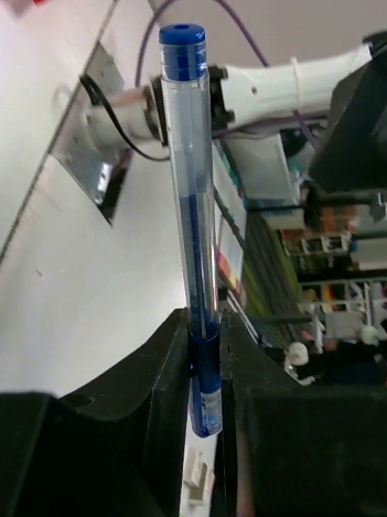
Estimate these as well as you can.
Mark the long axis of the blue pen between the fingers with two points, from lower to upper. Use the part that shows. <210, 435> and <184, 24>
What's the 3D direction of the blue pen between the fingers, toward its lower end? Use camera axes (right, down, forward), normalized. [0.06, 0.81, 0.58]
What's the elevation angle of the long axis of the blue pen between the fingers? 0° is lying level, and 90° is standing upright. 14 deg
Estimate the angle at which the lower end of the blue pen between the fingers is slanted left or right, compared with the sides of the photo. 4 deg right
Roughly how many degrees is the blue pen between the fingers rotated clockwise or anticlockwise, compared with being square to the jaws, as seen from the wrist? 1 deg anticlockwise
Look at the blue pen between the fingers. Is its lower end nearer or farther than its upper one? Farther
